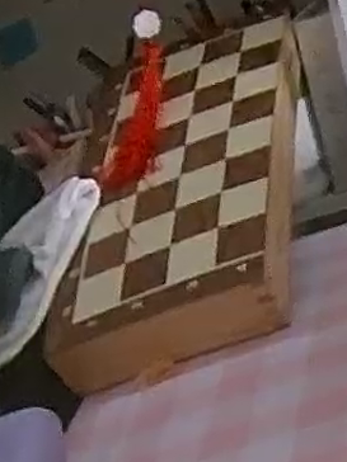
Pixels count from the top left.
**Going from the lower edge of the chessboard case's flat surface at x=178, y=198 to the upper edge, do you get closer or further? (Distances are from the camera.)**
further

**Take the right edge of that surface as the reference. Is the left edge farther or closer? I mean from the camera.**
farther

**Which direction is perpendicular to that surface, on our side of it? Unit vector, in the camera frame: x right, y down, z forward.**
(-0.43, -0.67, -0.61)

